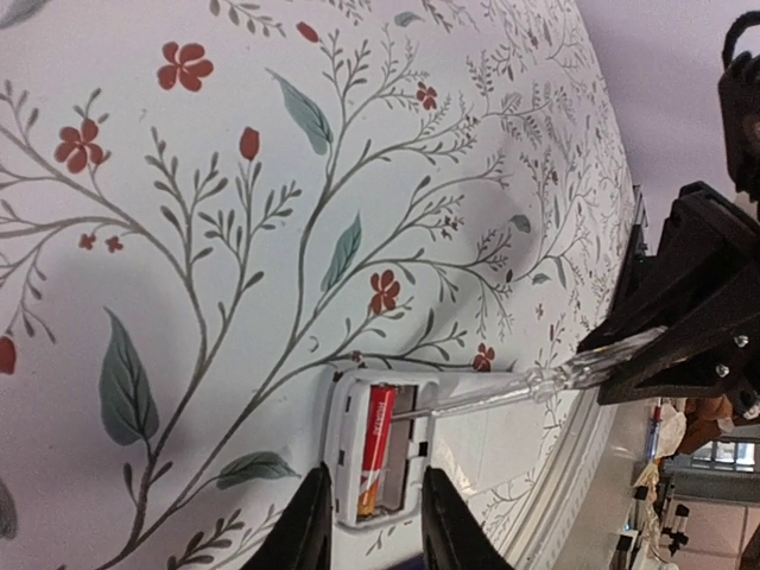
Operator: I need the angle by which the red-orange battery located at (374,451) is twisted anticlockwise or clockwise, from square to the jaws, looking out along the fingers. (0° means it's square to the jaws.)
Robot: Clockwise by 10 degrees.
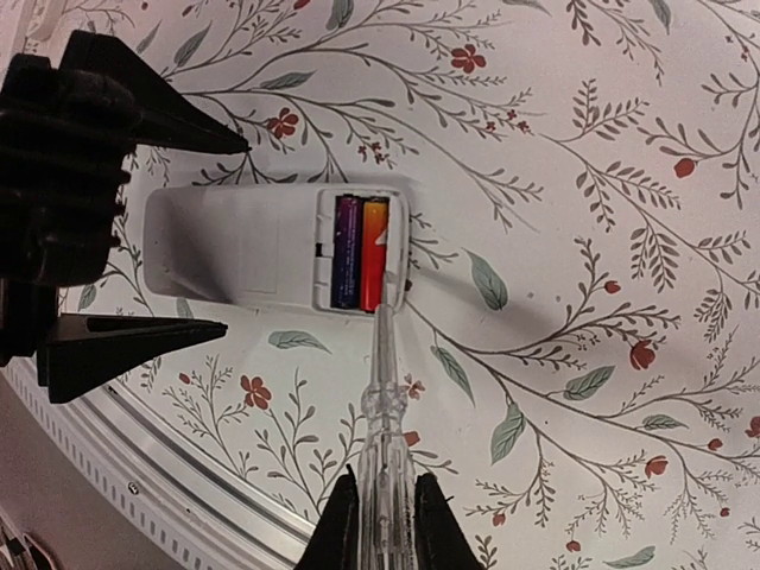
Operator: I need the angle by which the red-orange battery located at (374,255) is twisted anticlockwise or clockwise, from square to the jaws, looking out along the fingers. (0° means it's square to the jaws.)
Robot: Clockwise by 6 degrees.
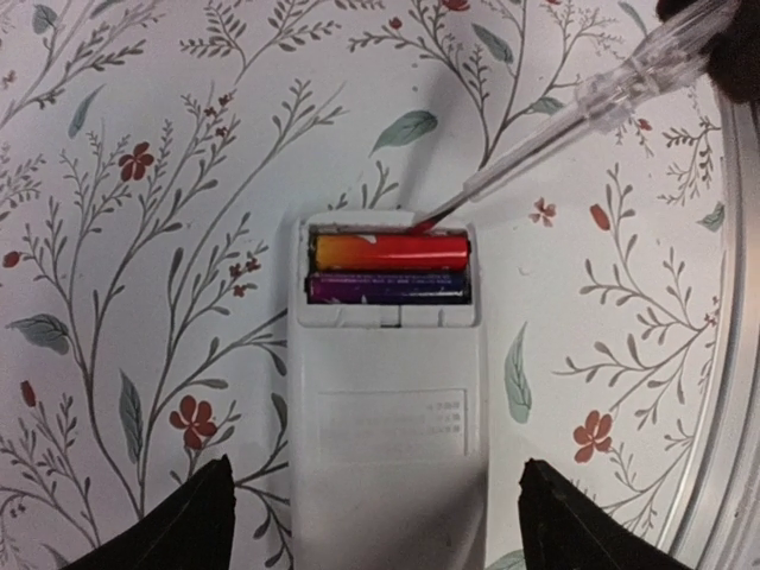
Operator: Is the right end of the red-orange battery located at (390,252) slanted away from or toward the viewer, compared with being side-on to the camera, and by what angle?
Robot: Away by 6 degrees.
